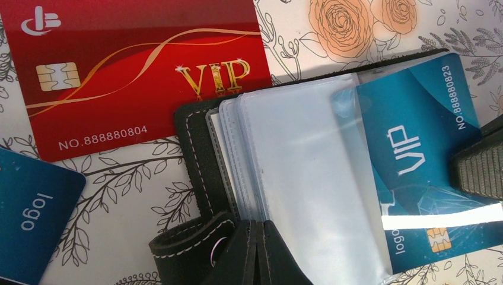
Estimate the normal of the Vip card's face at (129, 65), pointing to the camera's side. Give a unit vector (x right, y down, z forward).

(0.35, -0.05, -0.94)

